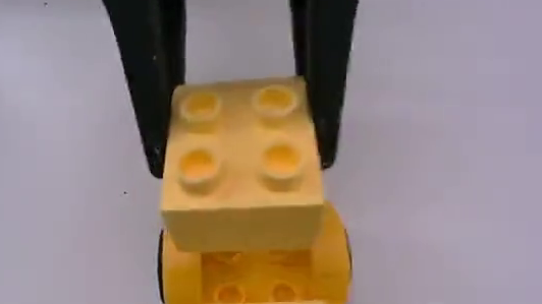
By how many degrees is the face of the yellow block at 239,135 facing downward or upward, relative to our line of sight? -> up by 39°
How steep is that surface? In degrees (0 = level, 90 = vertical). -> 7°
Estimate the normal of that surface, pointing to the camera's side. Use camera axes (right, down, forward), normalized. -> x=0.03, y=-0.59, z=-0.80
